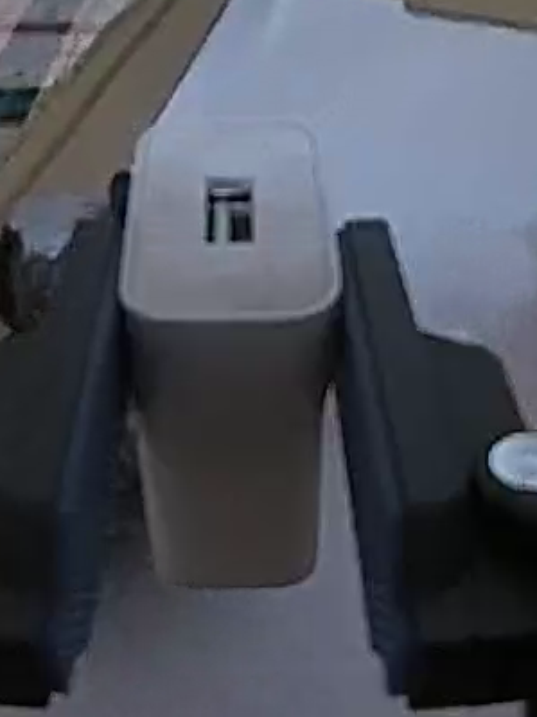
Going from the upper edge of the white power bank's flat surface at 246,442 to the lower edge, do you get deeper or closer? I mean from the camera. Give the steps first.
Normal (right, down, forward): [0.05, 0.74, -0.67]
Result: Deeper.
